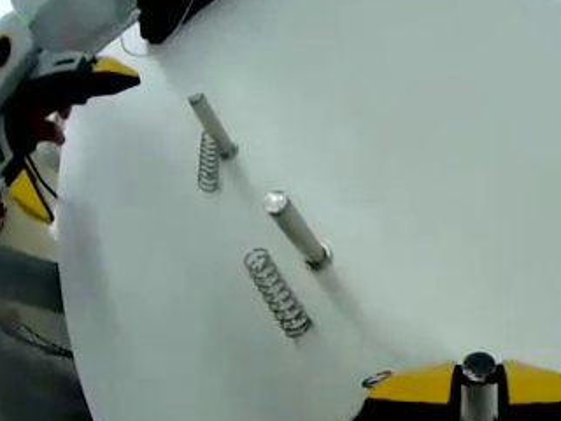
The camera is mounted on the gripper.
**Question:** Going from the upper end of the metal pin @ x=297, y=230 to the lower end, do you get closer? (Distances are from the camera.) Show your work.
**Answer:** Ends: lower x=327, y=265; upper x=268, y=193
Axis, upper to lower (right, down, forward): x=0.42, y=0.51, z=0.75
Result: No

